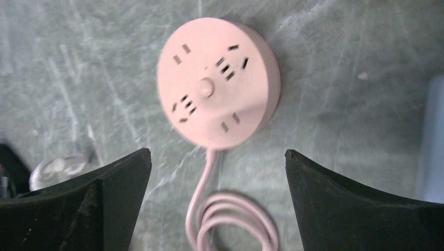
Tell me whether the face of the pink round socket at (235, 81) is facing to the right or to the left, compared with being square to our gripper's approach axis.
left
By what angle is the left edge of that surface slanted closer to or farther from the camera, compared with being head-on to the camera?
farther by 25°
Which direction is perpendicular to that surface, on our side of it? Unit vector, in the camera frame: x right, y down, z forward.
x=-0.48, y=0.27, z=-0.84
